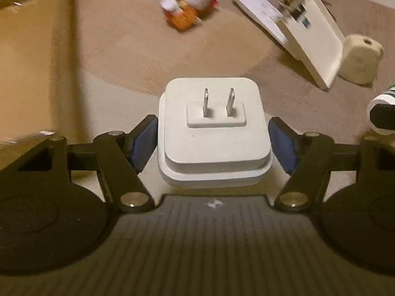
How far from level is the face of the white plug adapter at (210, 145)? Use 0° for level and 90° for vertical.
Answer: 1 degree
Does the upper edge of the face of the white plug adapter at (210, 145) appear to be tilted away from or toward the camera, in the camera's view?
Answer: away
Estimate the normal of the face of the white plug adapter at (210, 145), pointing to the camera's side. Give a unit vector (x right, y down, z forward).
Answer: x=-0.01, y=-0.49, z=-0.87
